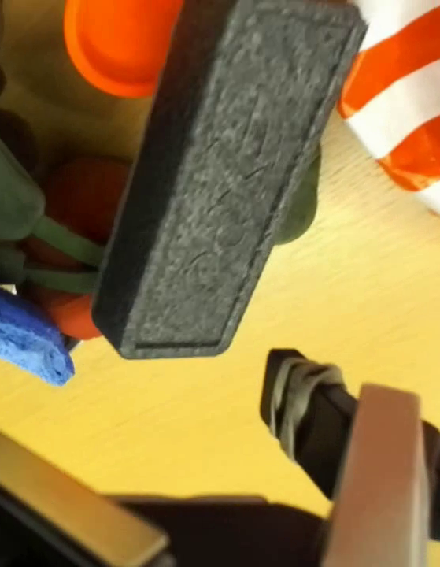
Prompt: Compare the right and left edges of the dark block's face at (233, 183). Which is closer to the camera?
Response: left

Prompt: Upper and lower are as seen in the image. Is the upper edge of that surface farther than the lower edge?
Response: no

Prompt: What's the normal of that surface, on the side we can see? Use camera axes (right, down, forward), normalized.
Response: x=0.48, y=0.54, z=-0.69

